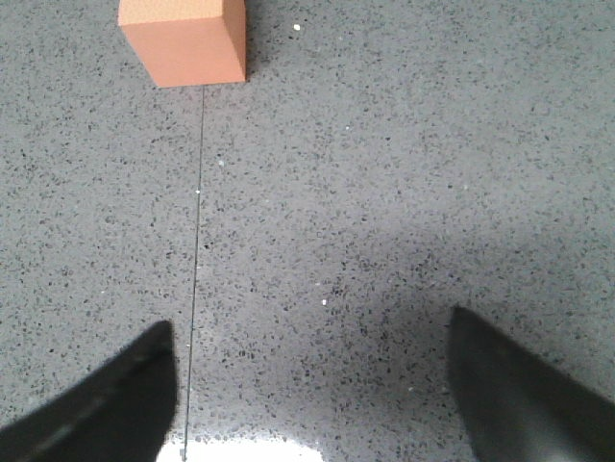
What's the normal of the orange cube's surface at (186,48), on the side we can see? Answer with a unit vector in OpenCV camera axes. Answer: (0.05, 0.95, -0.31)
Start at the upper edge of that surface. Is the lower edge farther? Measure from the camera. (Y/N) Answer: Y
